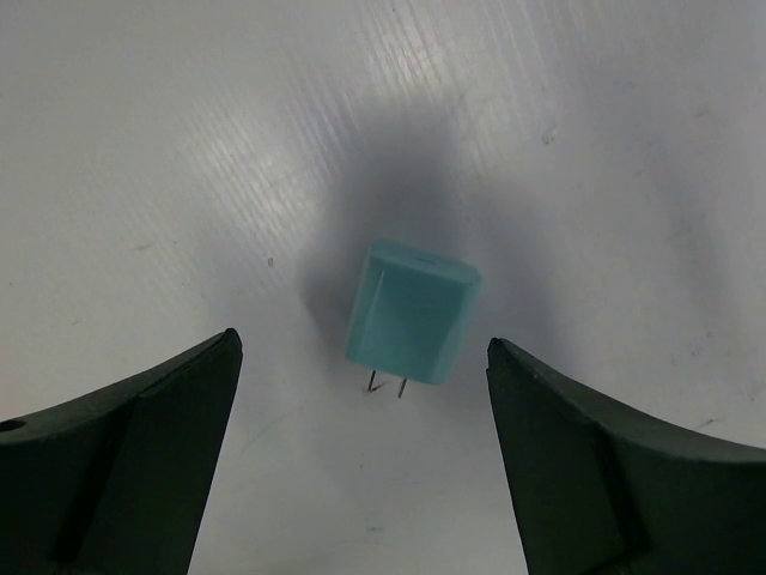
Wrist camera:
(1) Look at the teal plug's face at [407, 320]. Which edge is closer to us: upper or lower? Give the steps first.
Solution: Normal (right, down, forward): (-0.03, 0.33, -0.94)
Result: upper
